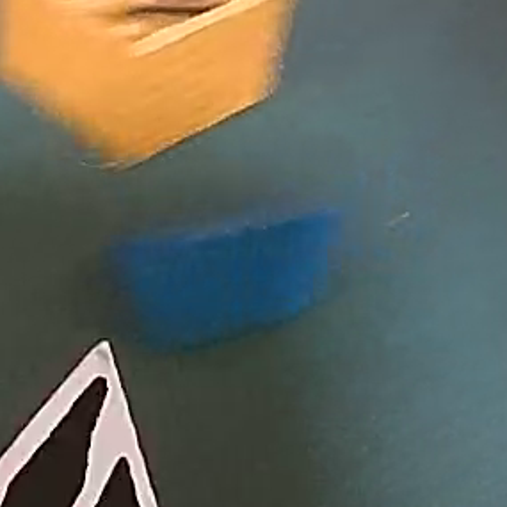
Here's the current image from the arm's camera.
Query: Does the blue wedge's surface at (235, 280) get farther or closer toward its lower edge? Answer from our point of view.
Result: Farther
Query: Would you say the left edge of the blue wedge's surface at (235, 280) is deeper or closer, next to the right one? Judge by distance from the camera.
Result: Closer
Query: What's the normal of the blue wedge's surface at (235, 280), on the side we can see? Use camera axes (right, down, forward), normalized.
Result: (0.48, 0.55, -0.68)
